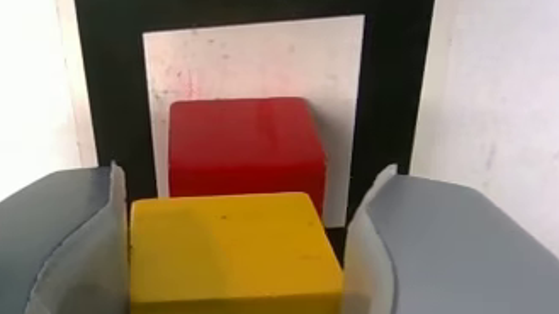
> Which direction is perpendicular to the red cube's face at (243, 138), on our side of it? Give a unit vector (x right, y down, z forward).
[0.04, -0.86, -0.51]
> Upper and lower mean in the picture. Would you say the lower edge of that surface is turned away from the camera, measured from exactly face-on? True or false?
False
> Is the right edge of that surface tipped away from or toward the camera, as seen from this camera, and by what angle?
1 deg away from the camera
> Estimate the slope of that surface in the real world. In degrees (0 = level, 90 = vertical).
87 deg
